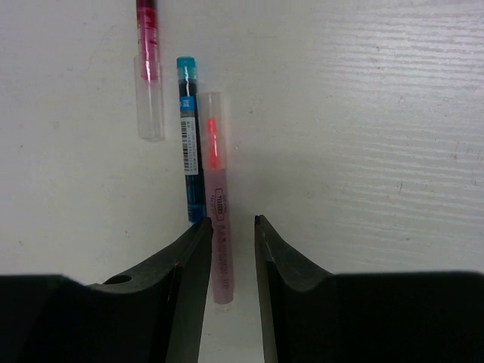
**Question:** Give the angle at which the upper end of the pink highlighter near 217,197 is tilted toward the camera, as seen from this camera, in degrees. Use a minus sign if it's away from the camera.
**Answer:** 11

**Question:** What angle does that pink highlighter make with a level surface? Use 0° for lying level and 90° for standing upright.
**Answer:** 2°

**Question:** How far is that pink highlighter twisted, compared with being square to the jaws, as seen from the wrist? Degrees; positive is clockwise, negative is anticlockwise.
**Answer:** -4

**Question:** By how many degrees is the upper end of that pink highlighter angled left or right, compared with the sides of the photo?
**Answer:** left by 5°

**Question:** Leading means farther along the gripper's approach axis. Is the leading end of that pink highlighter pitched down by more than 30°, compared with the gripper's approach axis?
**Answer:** no

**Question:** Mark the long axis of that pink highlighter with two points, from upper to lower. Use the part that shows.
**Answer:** 208,92 and 226,304

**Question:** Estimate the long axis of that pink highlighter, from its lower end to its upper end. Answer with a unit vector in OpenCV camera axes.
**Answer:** [-0.07, -0.99, -0.13]

